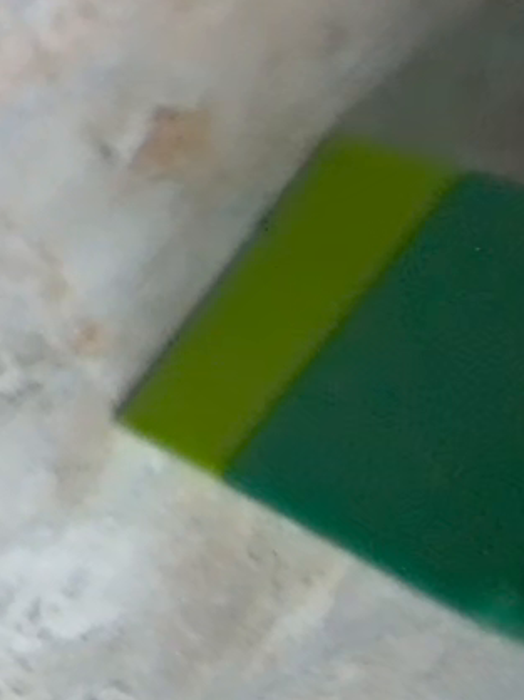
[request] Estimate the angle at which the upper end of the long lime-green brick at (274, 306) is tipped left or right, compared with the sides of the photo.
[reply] 37 degrees right
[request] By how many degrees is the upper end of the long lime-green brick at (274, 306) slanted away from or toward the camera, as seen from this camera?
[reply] 5 degrees away
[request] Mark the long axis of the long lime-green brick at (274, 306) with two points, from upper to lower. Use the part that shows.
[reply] (393, 148) and (167, 450)
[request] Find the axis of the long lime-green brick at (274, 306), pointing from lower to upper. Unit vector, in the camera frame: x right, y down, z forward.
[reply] [0.50, -0.86, 0.06]
